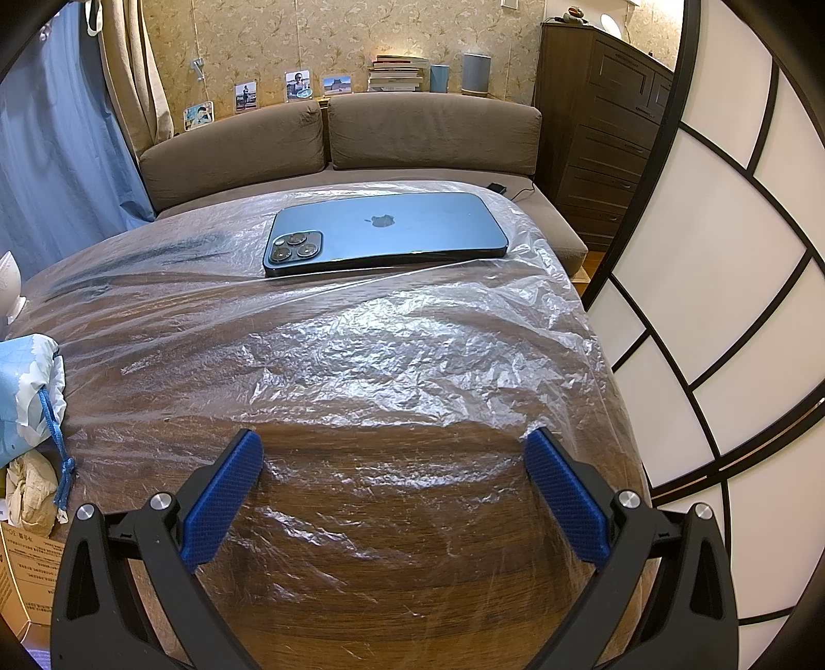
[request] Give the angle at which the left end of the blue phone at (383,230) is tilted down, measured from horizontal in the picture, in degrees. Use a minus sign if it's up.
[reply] 5
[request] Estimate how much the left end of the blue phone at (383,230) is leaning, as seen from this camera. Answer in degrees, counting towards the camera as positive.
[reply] 5
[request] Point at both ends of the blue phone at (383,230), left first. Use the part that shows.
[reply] (260,246) and (507,225)
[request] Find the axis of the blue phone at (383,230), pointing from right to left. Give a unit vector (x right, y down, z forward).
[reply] [-0.98, 0.11, -0.14]
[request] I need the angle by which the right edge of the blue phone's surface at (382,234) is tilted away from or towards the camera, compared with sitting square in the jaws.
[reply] 0°.
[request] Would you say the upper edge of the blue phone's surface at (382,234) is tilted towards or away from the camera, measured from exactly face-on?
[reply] Away from the camera.
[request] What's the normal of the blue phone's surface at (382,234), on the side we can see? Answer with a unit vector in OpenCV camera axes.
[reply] [0.04, -0.60, -0.80]
